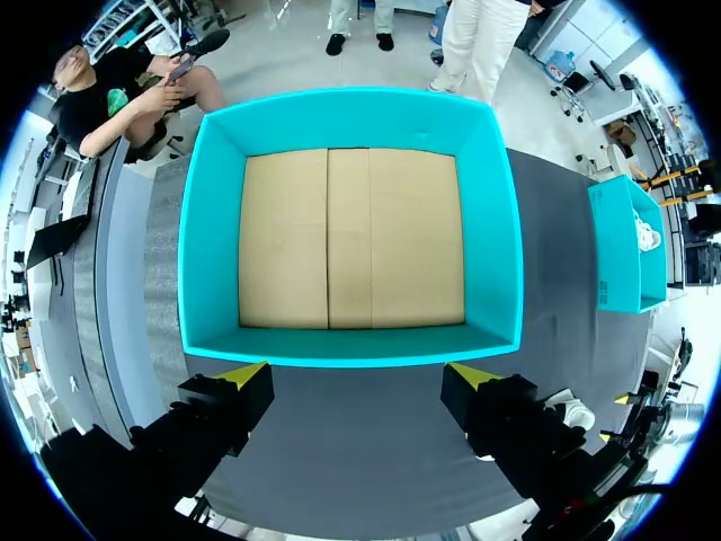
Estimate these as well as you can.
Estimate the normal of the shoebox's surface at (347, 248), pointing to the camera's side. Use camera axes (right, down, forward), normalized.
[0.02, -0.03, -1.00]

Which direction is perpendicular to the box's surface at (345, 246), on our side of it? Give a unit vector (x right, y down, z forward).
[0.02, -0.03, -1.00]

